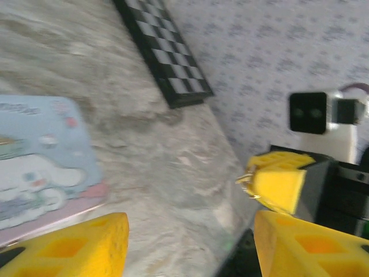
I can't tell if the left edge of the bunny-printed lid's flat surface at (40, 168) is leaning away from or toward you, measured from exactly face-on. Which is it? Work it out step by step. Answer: Normal (right, down, forward): [0.71, -0.42, -0.57]
Result: toward me
